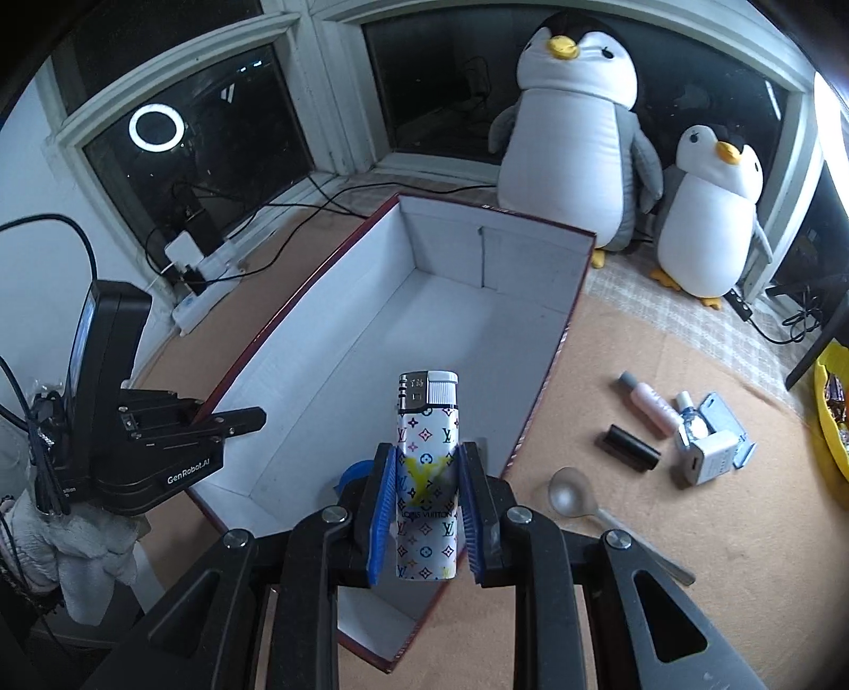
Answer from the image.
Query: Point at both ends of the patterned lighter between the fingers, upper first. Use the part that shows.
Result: (426, 371) and (429, 580)
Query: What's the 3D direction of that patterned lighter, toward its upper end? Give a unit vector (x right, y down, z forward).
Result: x=-0.01, y=-0.95, z=0.30
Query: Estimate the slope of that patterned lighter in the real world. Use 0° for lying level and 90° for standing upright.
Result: 19 deg
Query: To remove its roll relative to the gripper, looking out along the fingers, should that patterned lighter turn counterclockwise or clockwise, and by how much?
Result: turn it clockwise by 1 deg
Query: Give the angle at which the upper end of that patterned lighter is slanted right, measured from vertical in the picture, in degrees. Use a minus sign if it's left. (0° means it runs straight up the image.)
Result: -1
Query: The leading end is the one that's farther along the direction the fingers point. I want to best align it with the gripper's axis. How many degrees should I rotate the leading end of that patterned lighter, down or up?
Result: turn it down by 62 deg
